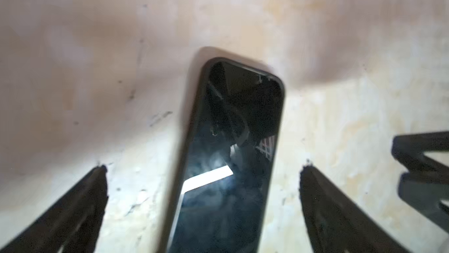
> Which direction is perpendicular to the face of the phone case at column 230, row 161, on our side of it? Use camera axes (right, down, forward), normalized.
x=0.51, y=0.24, z=-0.82
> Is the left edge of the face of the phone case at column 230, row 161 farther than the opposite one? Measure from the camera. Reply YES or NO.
NO
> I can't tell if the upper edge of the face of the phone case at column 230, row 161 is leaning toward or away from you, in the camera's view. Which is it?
toward
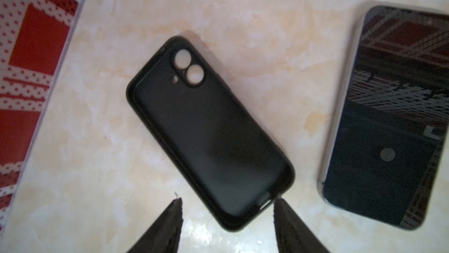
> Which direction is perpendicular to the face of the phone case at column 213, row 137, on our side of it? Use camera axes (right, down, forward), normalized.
x=-0.09, y=0.00, z=-1.00
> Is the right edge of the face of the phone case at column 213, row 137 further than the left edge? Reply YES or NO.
NO
